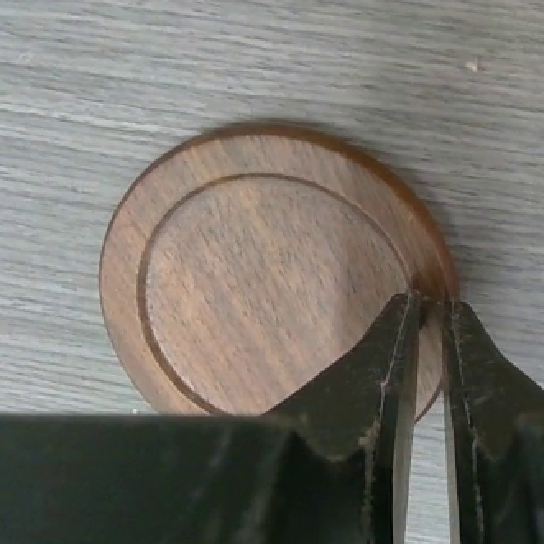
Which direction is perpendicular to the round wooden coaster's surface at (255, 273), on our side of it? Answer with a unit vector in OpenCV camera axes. [-0.31, 0.36, -0.88]
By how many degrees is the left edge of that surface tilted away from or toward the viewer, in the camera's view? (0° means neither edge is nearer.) Away from the viewer by 20°
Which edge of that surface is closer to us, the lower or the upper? The upper edge
